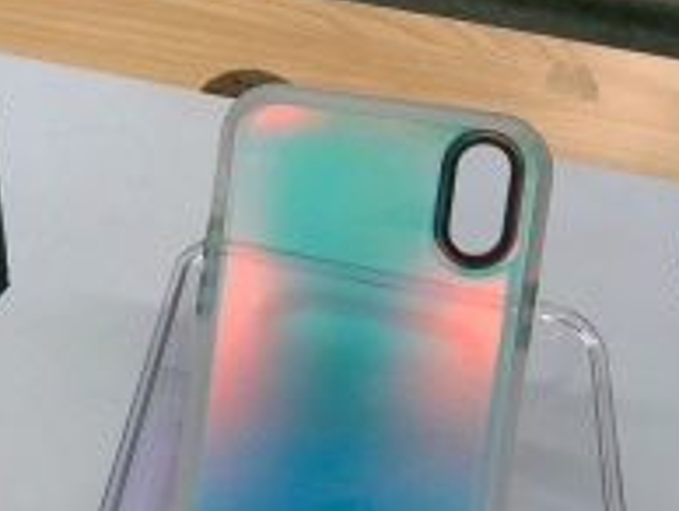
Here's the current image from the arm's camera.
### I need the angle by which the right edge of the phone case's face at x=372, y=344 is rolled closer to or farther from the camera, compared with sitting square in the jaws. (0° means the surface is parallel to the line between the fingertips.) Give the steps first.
Normal (right, down, forward): [0.08, 0.01, -1.00]
Line between the fingertips: [1.00, 0.00, 0.09]
Result: 0 degrees

